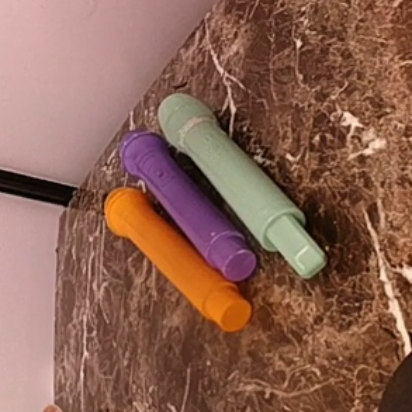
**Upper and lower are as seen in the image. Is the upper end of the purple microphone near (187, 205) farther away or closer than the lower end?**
farther away

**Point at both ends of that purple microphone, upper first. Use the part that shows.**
(126, 135) and (248, 276)

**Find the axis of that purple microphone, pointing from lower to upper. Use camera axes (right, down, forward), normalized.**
[-0.43, -0.46, 0.78]

